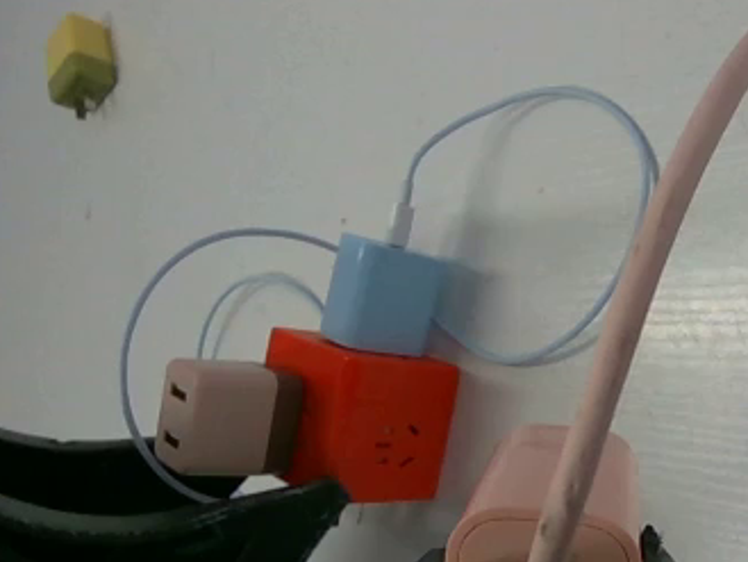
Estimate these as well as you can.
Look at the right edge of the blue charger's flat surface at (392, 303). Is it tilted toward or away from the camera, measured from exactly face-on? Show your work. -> Normal (right, down, forward): [0.53, 0.16, -0.83]
Result: away
